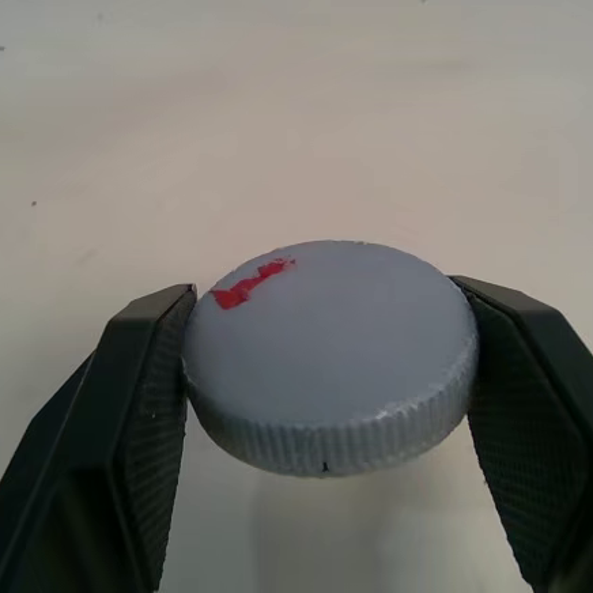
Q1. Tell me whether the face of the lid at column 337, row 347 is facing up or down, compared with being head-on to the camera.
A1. Up.

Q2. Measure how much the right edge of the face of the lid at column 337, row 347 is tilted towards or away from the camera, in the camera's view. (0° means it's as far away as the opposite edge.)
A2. 1° towards.

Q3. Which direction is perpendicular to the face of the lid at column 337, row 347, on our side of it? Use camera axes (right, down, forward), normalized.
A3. x=-0.06, y=-0.75, z=-0.66

